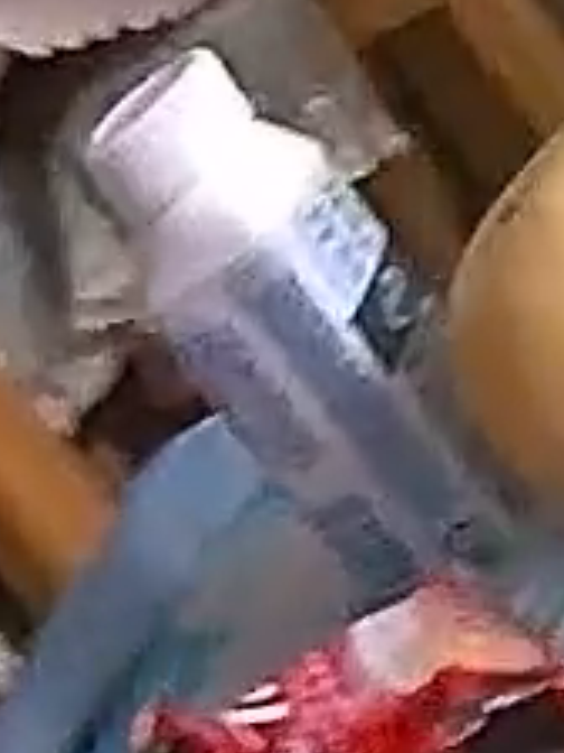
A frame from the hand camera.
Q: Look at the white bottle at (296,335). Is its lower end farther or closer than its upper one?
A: Farther
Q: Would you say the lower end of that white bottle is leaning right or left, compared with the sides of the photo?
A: Right
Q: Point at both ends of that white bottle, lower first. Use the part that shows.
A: (452,591) and (154,73)
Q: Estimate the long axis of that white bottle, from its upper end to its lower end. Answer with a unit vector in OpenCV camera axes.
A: (0.53, 0.82, 0.22)
